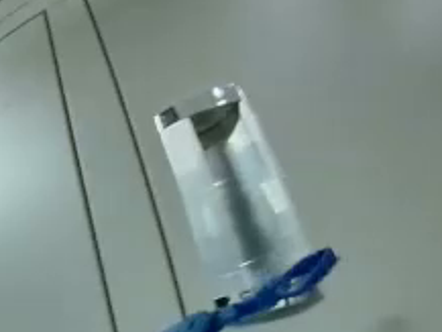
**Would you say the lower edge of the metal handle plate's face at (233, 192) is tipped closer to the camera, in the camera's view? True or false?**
true

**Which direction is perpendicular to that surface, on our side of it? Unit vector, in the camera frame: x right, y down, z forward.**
(-0.08, -0.46, -0.88)

